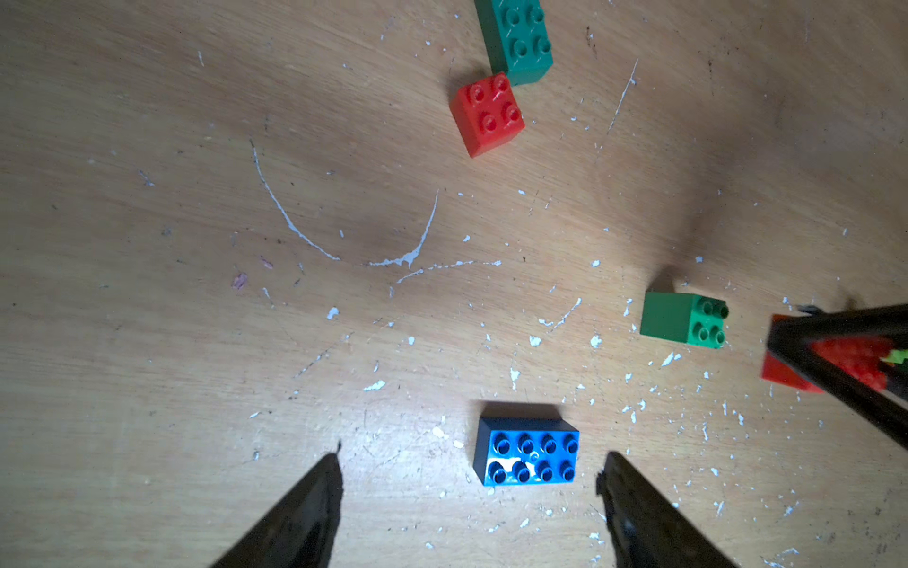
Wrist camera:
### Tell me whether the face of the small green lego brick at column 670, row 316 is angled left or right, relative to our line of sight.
left

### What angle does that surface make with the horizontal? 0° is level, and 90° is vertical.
88°

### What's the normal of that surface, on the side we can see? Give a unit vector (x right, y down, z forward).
[-0.96, -0.12, -0.26]

